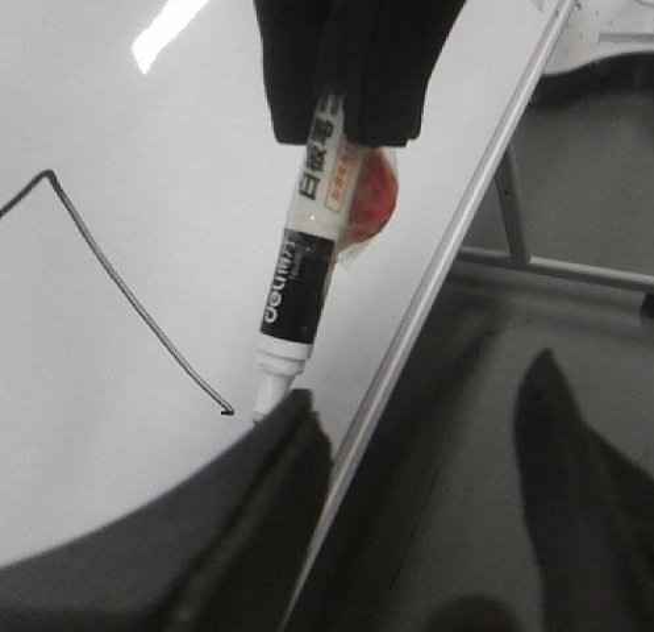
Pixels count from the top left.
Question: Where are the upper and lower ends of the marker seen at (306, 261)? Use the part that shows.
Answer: (346, 100) and (264, 423)

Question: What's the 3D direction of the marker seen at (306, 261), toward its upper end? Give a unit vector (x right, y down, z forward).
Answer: x=0.24, y=-0.96, z=-0.14

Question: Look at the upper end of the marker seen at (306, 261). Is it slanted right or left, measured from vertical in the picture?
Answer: right

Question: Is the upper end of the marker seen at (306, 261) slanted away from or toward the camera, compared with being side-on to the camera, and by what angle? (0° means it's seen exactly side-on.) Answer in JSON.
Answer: {"direction": "toward", "degrees": 4}

